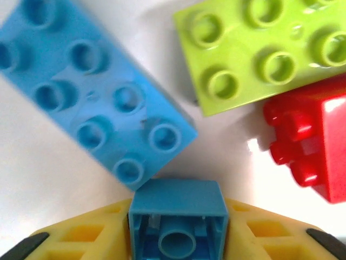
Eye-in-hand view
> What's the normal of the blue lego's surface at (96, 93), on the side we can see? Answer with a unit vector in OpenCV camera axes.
[-0.01, 0.27, -0.96]
